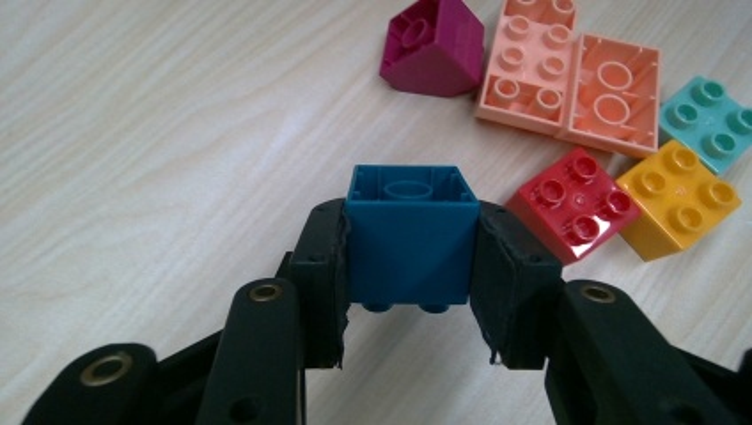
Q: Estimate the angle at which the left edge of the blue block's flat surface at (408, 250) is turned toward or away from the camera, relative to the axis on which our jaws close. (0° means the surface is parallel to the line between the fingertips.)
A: away by 1°
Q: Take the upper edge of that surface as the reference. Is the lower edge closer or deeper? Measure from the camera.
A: deeper
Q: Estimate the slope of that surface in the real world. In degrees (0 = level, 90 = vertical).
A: 34°
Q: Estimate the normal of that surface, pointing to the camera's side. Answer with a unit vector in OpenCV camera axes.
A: (-0.01, 0.25, -0.97)
